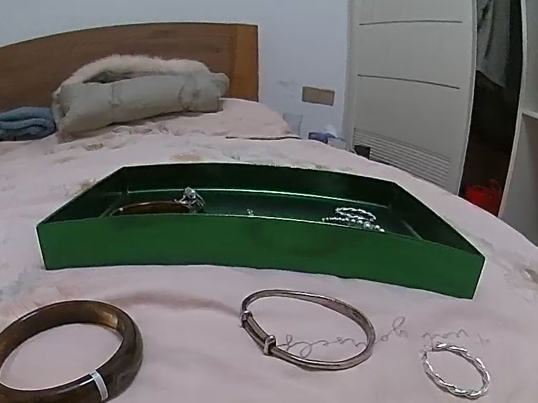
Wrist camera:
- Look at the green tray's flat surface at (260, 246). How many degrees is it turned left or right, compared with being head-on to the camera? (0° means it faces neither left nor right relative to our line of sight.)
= 0 degrees
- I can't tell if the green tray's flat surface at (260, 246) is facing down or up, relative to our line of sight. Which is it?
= down
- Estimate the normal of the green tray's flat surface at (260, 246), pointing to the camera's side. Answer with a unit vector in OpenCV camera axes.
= x=0.03, y=0.20, z=-0.98
